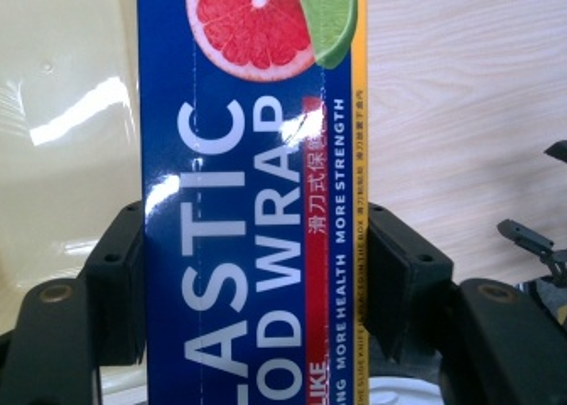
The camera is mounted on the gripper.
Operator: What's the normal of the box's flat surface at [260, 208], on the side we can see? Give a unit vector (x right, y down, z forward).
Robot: [0.20, 0.04, -0.98]
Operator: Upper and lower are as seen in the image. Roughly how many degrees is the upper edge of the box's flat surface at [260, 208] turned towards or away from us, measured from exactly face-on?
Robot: towards by 3 deg
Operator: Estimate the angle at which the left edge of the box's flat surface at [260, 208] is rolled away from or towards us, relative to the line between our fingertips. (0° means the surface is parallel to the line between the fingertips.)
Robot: towards by 1 deg
